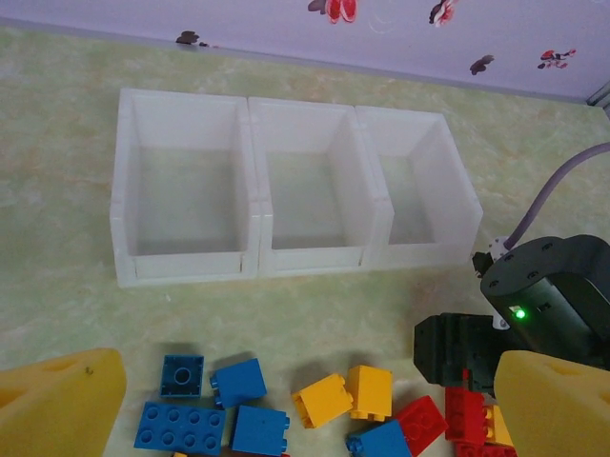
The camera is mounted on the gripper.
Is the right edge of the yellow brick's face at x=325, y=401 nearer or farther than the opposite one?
Farther.
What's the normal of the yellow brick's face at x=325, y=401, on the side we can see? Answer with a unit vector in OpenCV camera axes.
(0.24, -0.46, -0.85)
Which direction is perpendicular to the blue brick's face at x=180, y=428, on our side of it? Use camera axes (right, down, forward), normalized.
(0.24, -0.49, -0.84)
